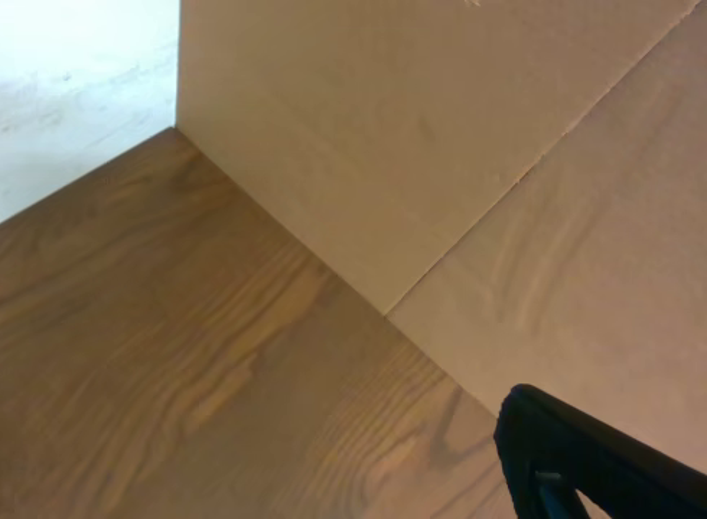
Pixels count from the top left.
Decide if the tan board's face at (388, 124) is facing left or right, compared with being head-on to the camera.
left
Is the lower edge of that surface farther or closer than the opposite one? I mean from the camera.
farther
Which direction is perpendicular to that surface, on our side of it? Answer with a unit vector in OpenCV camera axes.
x=-0.60, y=0.55, z=-0.58
